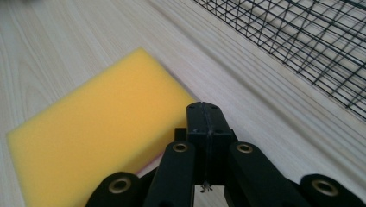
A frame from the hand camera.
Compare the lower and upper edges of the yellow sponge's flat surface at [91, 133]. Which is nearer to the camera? lower
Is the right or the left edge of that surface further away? left
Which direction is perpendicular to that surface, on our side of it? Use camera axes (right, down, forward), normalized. (-0.13, -0.46, -0.88)
